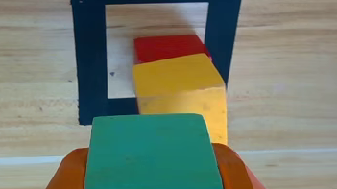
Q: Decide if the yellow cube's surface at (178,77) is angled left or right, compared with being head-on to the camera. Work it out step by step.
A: Normal (right, down, forward): x=-0.10, y=-0.83, z=-0.54
Result: Left.
